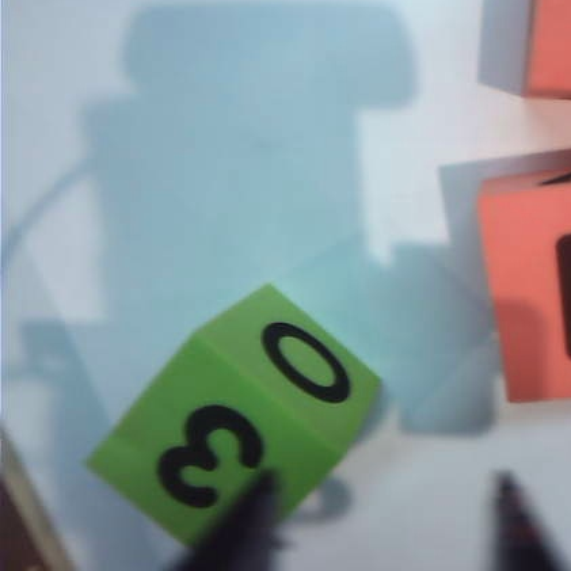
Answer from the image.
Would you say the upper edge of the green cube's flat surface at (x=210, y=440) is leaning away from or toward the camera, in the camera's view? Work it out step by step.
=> Normal (right, down, forward): x=-0.33, y=0.26, z=-0.91
Result: toward the camera
